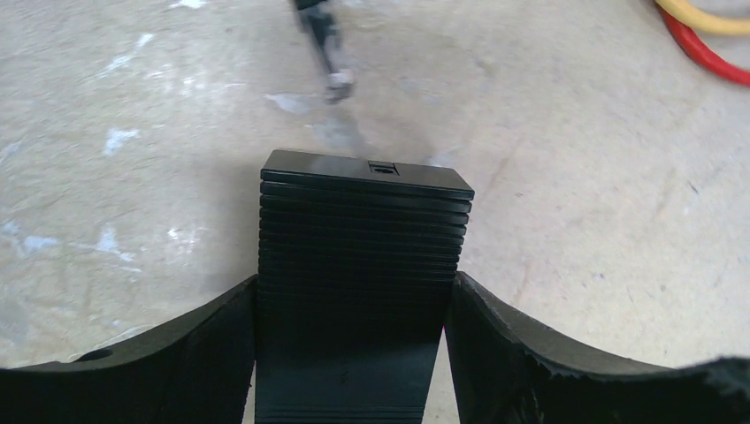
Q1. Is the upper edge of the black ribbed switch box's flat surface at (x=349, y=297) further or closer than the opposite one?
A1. Closer

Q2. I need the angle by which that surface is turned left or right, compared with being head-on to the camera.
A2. Right by 4 degrees

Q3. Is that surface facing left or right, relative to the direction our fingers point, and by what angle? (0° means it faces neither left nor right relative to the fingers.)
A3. Right by 7 degrees

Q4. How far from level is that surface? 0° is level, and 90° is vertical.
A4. 6 degrees

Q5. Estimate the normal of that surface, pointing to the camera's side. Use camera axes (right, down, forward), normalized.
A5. [0.11, 0.37, -0.92]

